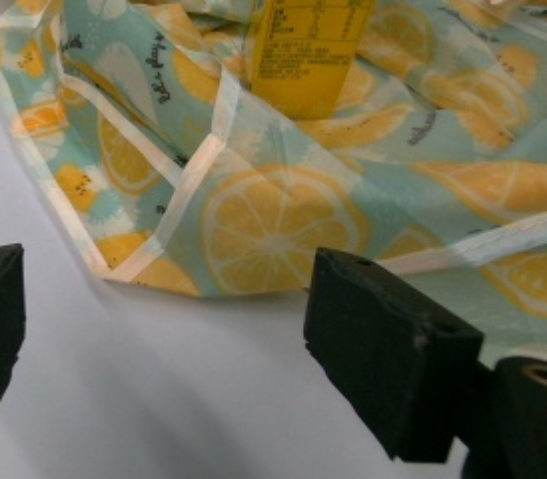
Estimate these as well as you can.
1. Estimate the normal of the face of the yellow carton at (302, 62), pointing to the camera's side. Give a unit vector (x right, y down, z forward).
(0.08, 0.80, -0.60)
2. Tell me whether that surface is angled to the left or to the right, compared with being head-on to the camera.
To the right.
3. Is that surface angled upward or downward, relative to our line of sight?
Downward.
